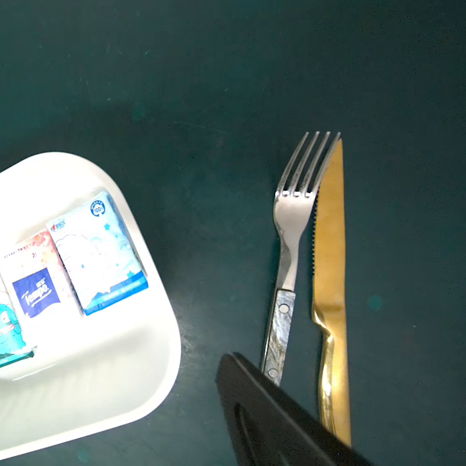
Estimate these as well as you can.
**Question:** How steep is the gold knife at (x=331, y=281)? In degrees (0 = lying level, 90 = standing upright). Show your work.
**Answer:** Ends: upper (x=327, y=141); lower (x=335, y=440)
Axis, lower to upper (right, down, forward): x=-0.02, y=-1.00, z=-0.08
Up: x=0.28, y=0.09, z=-0.96
Result: 1 degree

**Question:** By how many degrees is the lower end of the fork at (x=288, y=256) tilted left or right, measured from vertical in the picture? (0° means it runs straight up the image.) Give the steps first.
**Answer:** Ends: lower (x=269, y=382); upper (x=307, y=131)
Result: Left by 8 degrees

